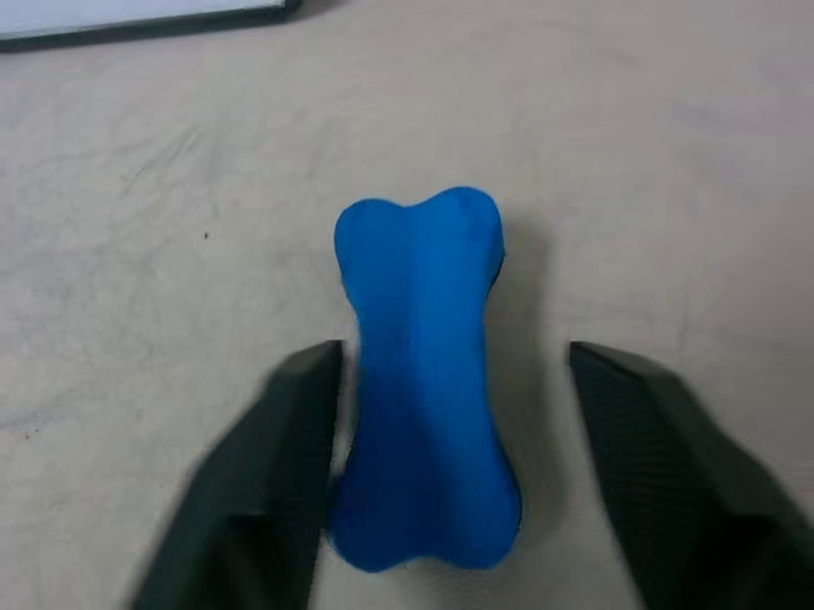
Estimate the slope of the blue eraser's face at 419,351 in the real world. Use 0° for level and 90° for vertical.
7°.
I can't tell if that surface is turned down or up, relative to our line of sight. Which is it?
Up.
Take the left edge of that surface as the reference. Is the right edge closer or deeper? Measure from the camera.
Closer.
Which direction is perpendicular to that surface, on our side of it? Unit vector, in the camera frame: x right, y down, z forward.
(-0.19, -0.37, -0.91)
